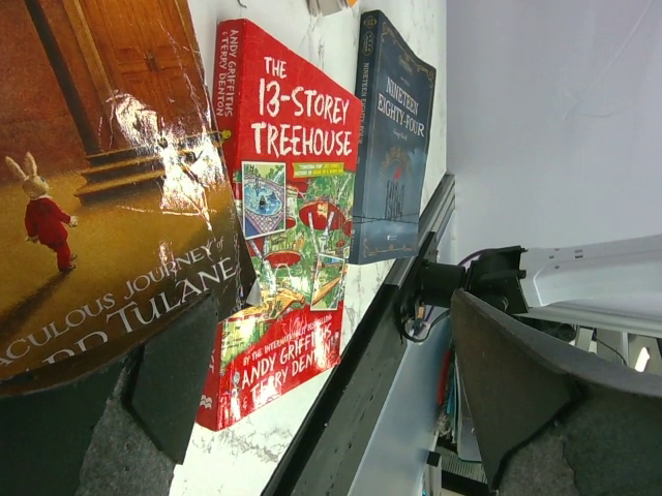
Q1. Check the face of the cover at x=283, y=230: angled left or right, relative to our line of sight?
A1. right

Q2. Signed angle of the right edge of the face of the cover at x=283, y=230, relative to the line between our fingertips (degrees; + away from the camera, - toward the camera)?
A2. 62

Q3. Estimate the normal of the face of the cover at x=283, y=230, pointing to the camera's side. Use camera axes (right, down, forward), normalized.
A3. (0.88, 0.11, -0.47)

